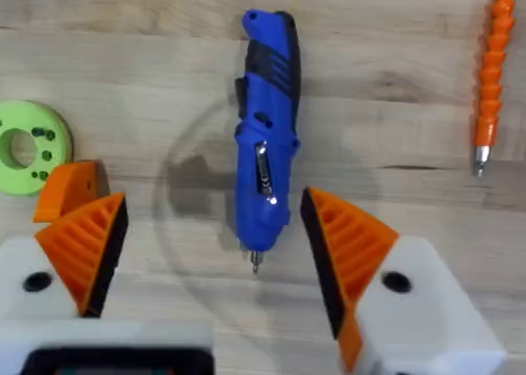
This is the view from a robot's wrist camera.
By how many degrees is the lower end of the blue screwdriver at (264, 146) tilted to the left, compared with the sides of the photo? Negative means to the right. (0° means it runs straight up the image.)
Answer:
4
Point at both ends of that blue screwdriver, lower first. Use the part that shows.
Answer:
(256, 273) and (274, 9)
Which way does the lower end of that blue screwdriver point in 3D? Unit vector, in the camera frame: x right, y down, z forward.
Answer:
(-0.07, 0.99, 0.07)
